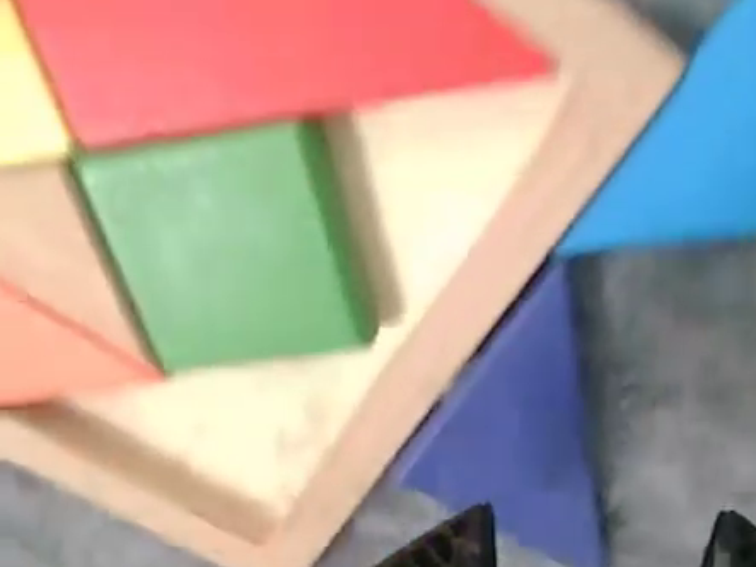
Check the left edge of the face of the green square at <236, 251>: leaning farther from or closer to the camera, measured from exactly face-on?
Farther
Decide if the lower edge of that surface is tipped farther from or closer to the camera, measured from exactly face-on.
Farther
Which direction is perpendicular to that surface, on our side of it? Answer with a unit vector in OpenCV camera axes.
(-0.22, 0.35, -0.91)
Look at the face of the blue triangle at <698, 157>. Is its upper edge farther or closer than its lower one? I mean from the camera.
Closer
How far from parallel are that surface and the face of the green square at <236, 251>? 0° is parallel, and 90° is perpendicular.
3 degrees
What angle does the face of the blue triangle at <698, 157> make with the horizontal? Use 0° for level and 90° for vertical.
2 degrees
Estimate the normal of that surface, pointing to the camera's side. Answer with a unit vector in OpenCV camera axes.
(-0.27, 0.34, -0.90)
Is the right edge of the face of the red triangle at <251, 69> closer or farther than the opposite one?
Closer
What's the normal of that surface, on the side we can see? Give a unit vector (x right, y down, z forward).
(-0.22, 0.32, -0.92)
